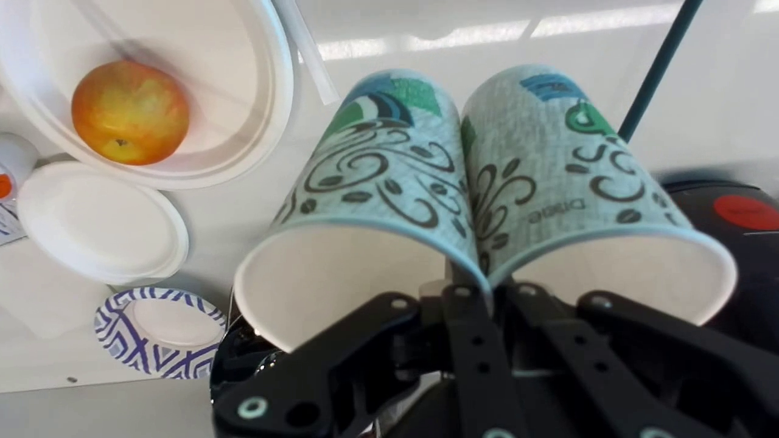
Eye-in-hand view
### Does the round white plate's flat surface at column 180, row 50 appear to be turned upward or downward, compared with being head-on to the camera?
Downward.

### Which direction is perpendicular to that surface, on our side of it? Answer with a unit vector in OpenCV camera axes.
[0.01, 0.60, -0.80]

